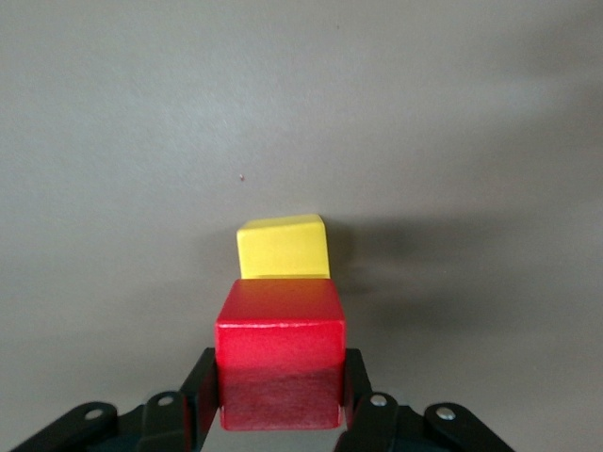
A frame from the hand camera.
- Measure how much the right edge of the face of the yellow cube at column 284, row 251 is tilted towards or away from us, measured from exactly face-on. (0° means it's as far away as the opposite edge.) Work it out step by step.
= Normal (right, down, forward): x=0.00, y=0.08, z=-1.00
Result: 3 degrees towards
